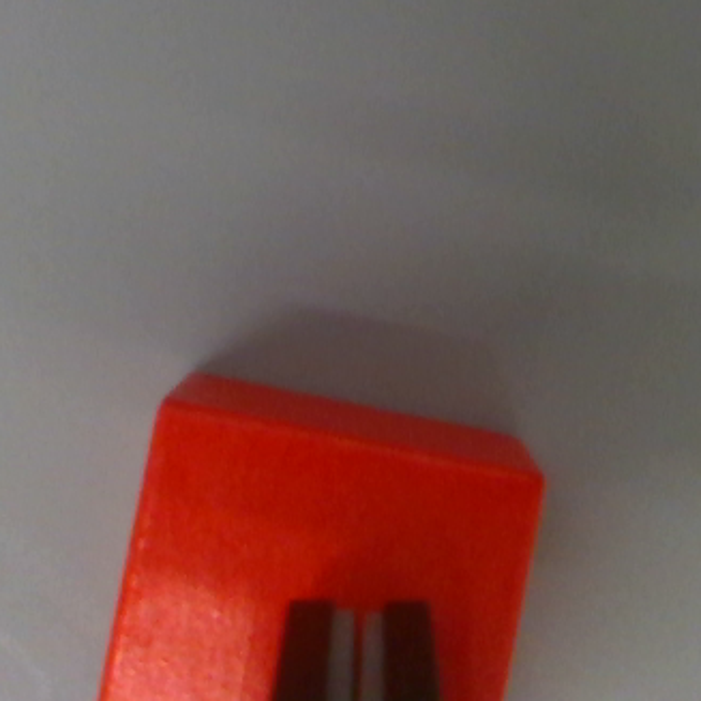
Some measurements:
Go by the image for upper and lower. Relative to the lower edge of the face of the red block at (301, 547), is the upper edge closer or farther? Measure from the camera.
closer

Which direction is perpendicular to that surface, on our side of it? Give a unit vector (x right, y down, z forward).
(0.01, 0.13, -0.99)

